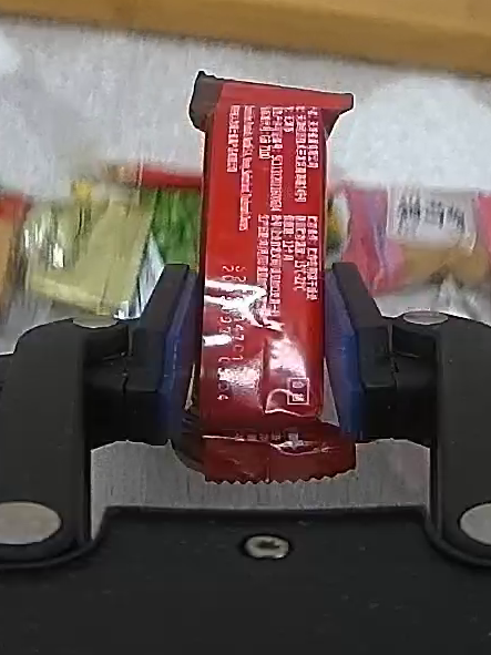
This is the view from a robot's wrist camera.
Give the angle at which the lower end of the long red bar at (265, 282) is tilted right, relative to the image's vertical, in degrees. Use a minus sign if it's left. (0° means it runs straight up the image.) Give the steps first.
Ends: lower (263, 483); upper (267, 80)
Result: -1
